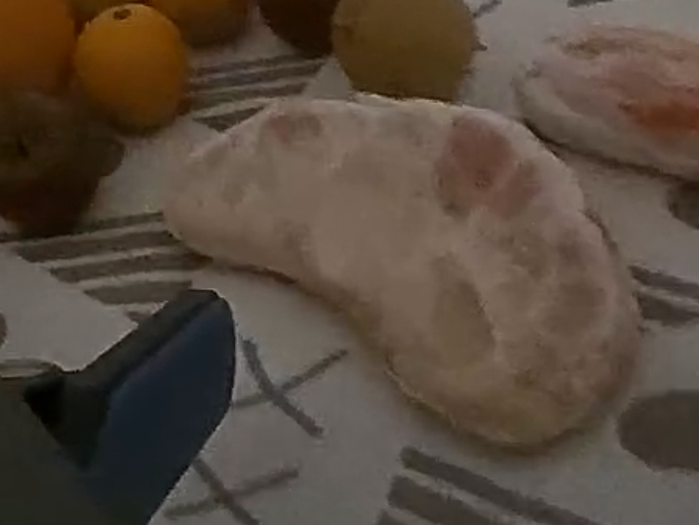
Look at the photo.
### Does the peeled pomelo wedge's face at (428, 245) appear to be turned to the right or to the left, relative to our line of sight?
To the left

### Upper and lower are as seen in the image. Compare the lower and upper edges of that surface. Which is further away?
The upper edge

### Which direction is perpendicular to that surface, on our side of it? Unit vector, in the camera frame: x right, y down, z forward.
[-0.42, -0.46, -0.78]

